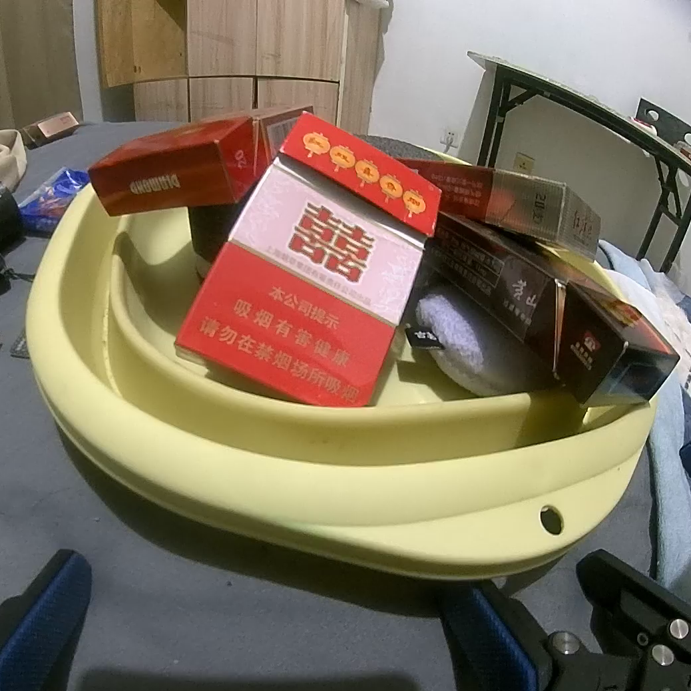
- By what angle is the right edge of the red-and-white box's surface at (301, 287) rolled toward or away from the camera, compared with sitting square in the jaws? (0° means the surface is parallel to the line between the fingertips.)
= Away by 12°
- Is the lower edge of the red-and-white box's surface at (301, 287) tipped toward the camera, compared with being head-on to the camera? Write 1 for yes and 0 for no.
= 1
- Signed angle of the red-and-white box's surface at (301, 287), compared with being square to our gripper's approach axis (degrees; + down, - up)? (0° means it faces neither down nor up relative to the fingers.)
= -10
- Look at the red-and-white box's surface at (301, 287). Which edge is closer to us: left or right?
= Left
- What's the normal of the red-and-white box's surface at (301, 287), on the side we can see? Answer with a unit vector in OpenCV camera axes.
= [0.41, -0.13, -0.90]
